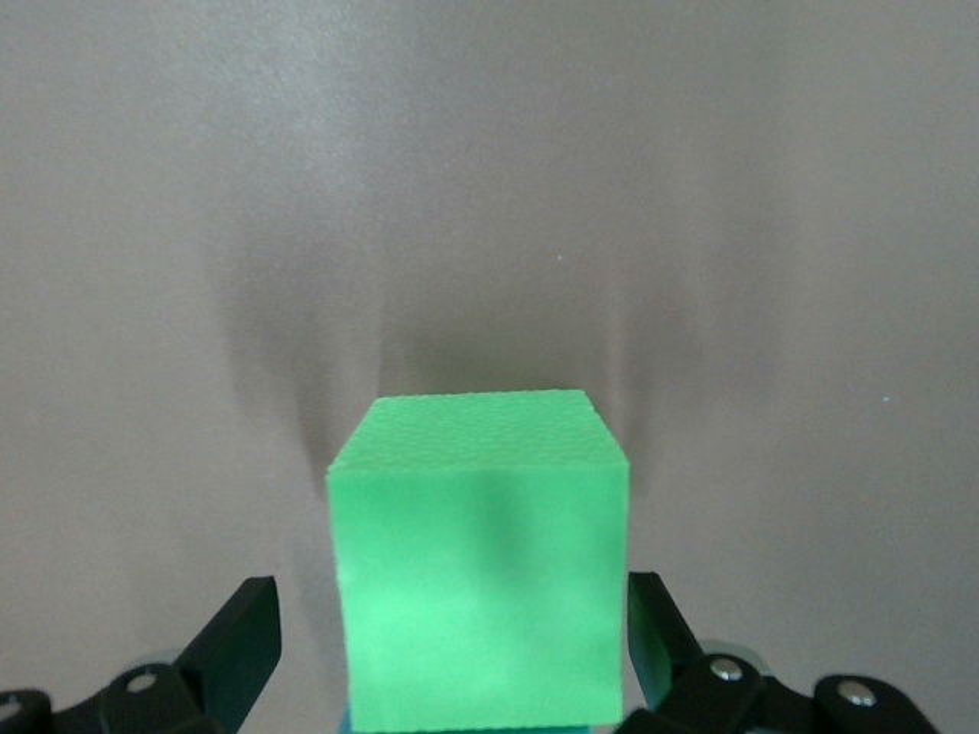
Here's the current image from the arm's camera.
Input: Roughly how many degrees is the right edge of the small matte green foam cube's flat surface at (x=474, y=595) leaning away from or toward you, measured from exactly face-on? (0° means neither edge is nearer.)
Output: Toward by 1 degree.
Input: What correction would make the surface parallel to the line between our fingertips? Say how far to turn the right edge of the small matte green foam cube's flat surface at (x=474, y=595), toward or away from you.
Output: 0 degrees.
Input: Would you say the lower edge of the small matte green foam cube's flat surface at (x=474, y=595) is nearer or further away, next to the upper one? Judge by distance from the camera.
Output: Further away.
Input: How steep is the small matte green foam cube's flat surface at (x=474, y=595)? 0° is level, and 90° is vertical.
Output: 3 degrees.
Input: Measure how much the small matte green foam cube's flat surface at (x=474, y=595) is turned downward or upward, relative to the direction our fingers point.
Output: Down by 2 degrees.
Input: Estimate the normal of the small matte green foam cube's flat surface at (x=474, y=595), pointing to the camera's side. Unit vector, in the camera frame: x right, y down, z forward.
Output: x=0.00, y=0.15, z=-0.99
